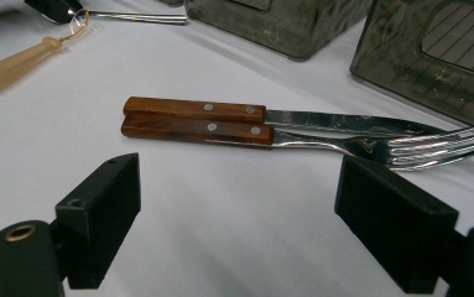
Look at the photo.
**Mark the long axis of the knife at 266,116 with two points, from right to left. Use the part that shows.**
442,131 and 124,104

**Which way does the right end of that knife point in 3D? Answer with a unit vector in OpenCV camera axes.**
(0.99, 0.11, -0.07)

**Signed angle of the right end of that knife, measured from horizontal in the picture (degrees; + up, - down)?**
-5

